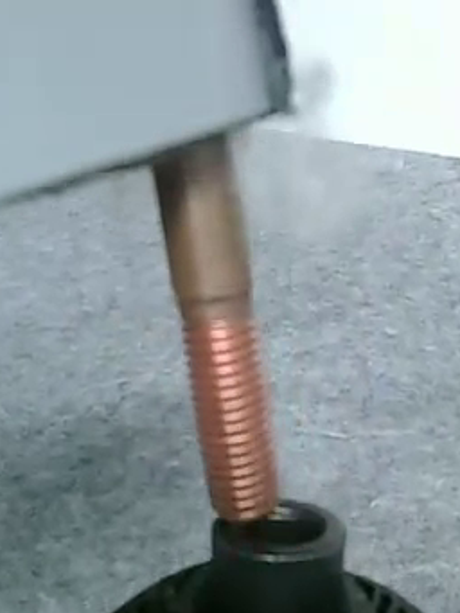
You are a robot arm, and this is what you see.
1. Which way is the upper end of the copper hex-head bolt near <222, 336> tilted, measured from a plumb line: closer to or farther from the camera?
farther from the camera
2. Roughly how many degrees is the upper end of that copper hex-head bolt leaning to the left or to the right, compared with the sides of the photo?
to the left by 8 degrees
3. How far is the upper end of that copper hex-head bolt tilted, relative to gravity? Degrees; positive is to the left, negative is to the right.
-4
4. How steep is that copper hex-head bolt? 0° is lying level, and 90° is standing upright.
77 degrees
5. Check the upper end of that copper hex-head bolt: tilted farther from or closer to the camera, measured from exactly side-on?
closer to the camera
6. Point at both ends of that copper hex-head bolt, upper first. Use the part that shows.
<194, 140> and <248, 520>
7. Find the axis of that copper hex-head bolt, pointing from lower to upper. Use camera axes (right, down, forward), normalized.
(-0.12, -0.94, -0.33)
